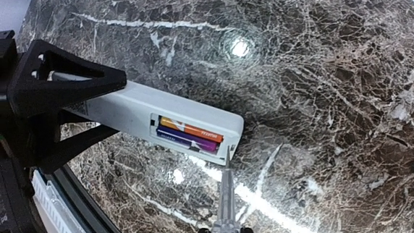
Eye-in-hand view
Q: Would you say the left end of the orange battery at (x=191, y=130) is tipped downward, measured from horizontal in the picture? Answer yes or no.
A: No.
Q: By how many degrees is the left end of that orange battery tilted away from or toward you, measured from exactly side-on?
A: 4° away from me.
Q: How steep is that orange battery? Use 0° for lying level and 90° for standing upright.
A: 26°.
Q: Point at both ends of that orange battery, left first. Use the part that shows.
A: (x=160, y=120) and (x=222, y=139)
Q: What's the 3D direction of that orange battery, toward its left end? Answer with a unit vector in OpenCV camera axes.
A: (-0.95, -0.30, 0.02)
